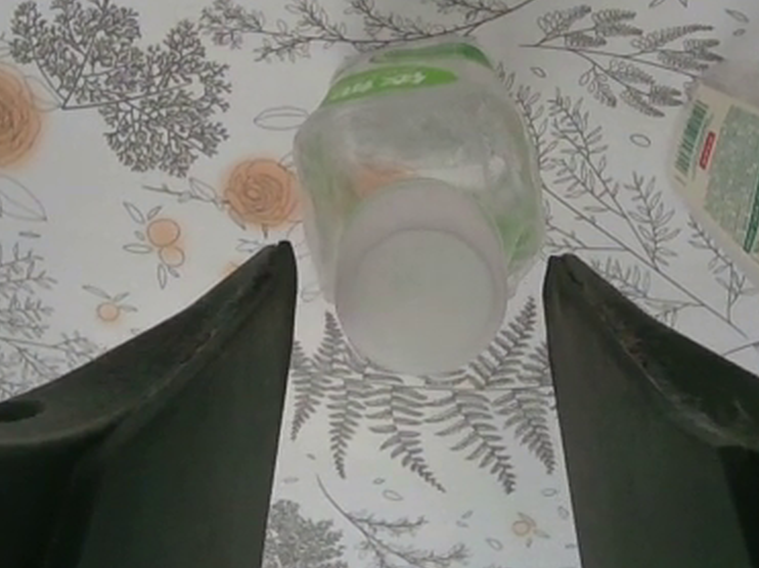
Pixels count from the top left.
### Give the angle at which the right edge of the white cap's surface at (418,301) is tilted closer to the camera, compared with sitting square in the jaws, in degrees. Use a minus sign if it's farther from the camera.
1

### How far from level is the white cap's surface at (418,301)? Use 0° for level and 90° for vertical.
6 deg

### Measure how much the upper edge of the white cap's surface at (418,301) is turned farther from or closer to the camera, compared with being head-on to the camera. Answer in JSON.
{"direction": "closer", "degrees": 20}

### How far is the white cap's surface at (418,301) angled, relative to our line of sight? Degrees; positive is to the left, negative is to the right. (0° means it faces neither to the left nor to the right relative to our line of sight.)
2

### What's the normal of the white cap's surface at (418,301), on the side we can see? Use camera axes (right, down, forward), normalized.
x=-0.08, y=0.33, z=-0.94

